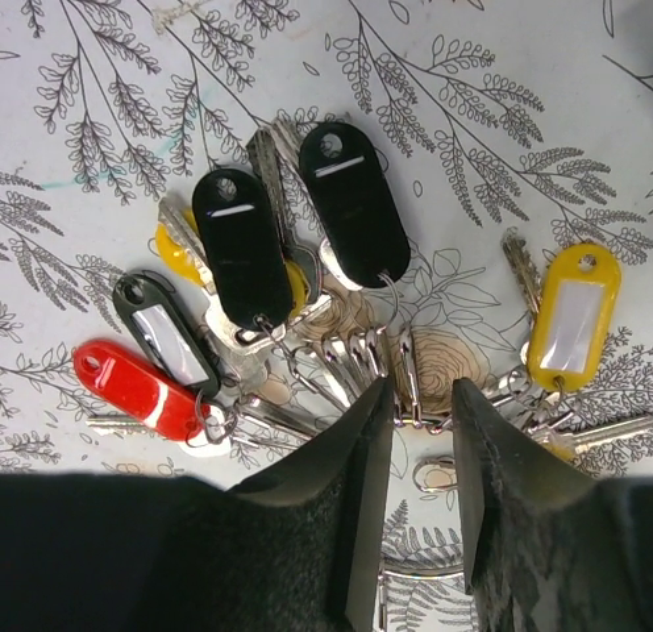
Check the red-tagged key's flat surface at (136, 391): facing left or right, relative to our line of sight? left
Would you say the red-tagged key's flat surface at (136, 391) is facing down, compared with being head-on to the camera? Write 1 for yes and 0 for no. 1
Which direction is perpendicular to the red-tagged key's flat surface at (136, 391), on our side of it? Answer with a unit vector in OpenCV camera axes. (-0.24, 0.33, -0.91)
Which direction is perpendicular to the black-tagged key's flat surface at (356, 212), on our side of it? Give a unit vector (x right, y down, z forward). (-0.19, 0.37, -0.91)
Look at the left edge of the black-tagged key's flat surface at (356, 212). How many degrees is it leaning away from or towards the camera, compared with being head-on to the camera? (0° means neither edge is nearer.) away by 8°
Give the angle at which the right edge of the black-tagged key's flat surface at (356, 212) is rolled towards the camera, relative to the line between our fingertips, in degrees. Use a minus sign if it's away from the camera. 0
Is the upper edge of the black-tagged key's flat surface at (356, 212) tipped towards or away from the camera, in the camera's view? towards
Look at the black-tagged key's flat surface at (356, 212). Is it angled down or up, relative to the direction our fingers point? up
